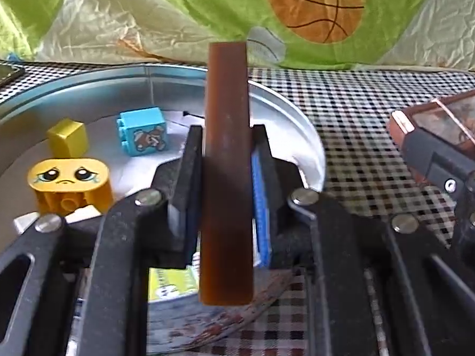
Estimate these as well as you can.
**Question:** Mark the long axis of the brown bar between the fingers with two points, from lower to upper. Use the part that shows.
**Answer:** (226,305) and (228,42)

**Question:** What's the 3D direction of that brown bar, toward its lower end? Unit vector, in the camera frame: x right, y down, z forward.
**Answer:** (0.01, 0.94, -0.33)

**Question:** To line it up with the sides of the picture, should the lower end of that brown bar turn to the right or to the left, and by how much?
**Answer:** turn it right by 1°

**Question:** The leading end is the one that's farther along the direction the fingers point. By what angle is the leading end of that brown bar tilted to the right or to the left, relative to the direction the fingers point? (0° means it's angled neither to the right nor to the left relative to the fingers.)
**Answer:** right by 1°

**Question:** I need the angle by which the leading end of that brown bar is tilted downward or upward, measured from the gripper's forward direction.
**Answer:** up by 33°

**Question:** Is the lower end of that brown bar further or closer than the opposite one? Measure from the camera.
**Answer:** closer

